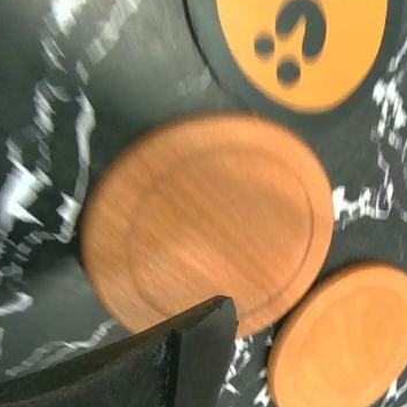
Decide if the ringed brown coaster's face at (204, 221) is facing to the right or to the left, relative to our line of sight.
To the right.
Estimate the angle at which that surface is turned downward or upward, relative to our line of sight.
21° downward.
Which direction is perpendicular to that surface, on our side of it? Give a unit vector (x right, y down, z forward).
x=0.32, y=0.32, z=-0.89
